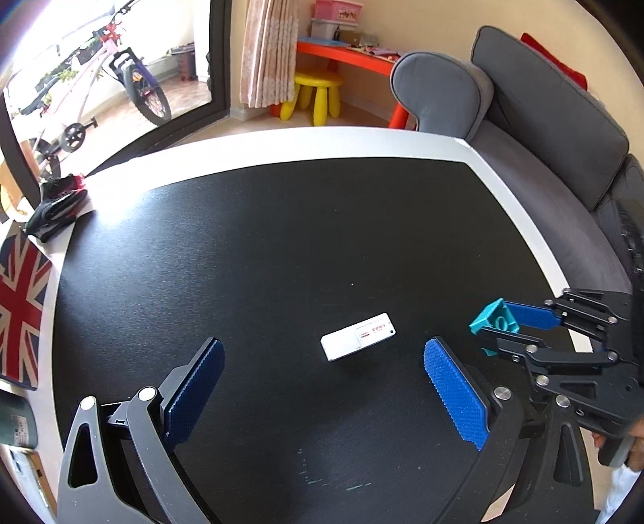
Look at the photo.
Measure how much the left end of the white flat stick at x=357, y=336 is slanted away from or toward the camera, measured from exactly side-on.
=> toward the camera by 19 deg
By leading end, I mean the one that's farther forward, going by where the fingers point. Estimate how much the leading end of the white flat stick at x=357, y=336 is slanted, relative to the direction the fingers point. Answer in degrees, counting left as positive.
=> -70
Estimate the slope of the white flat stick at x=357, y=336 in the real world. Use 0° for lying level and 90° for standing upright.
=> 1 deg
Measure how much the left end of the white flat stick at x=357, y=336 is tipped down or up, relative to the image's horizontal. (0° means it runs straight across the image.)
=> down by 22 deg
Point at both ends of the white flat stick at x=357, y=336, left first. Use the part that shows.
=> x=323, y=350 and x=392, y=322
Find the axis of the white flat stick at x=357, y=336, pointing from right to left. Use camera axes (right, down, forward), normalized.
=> [-0.92, 0.26, -0.28]
